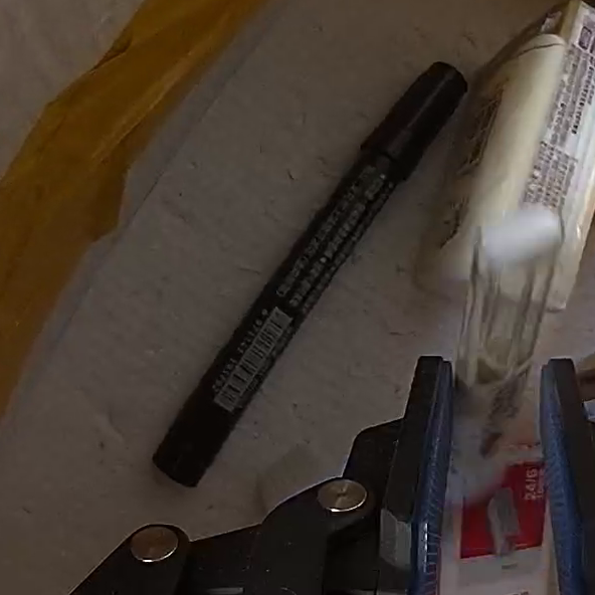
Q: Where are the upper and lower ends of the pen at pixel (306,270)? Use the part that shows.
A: (455,68) and (171,478)
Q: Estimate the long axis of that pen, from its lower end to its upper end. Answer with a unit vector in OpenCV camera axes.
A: [0.57, -0.82, 0.04]
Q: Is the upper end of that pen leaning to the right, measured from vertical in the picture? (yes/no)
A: yes
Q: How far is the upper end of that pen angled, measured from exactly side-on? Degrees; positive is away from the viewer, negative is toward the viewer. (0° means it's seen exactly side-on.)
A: 6
